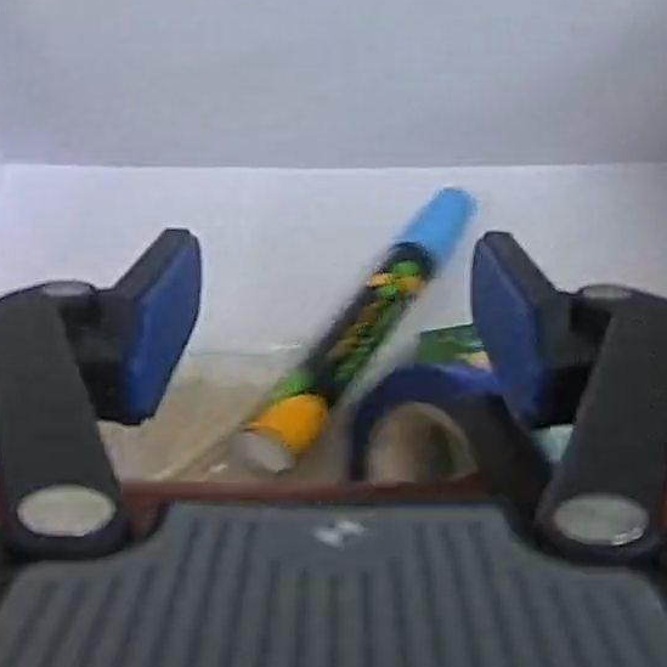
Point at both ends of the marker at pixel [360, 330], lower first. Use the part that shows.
[254, 467] and [463, 190]
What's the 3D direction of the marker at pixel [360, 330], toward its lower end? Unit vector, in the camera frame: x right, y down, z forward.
(-0.52, 0.68, -0.52)
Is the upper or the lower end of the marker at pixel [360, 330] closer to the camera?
Lower.
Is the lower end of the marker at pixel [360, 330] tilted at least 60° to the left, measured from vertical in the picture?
No.
